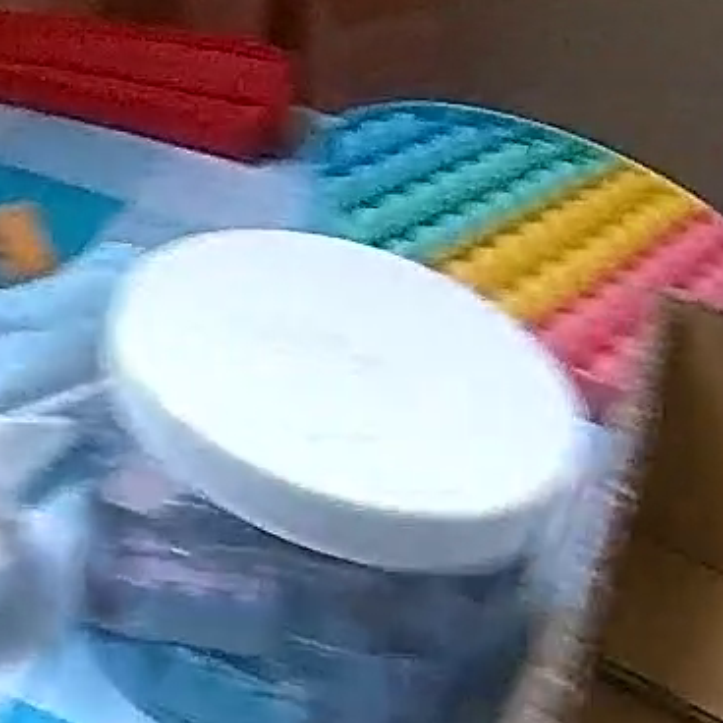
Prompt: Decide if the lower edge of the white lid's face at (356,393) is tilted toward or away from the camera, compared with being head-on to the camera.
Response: toward

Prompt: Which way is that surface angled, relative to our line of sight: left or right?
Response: right

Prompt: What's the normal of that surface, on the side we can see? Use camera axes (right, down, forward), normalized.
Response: x=0.25, y=-0.81, z=-0.53

